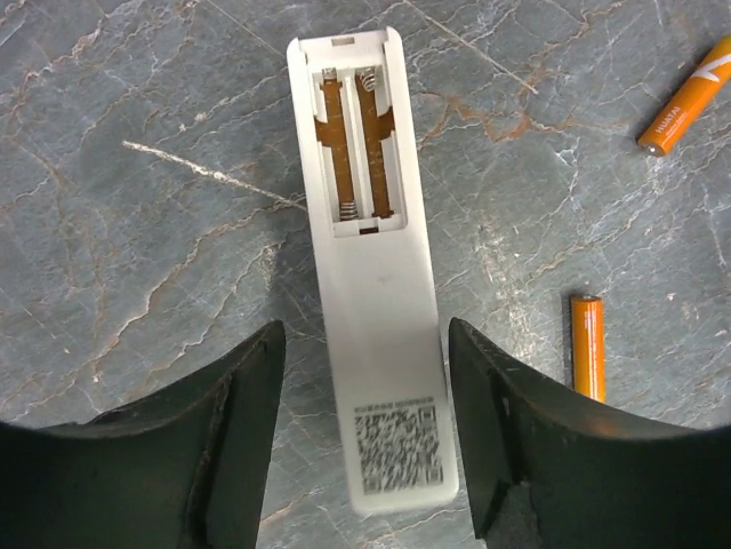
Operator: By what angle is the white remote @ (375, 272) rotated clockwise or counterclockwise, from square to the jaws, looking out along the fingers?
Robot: 9 degrees counterclockwise
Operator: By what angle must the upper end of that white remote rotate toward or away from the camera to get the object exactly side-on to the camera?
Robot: turn it 6 degrees away from the camera
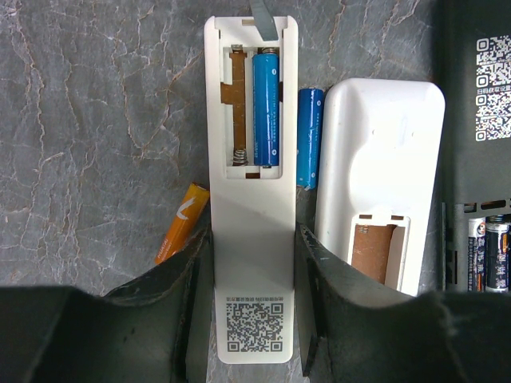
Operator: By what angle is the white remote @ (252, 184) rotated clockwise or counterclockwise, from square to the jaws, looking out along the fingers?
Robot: 2 degrees counterclockwise
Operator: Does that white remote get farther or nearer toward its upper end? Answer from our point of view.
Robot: nearer
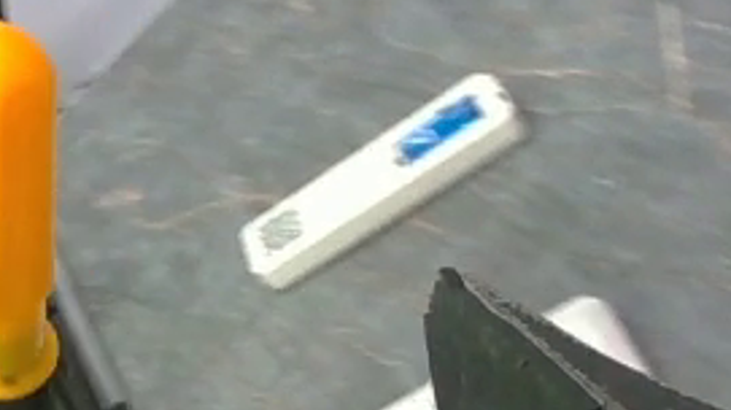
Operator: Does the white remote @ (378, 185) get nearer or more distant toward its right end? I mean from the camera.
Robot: nearer
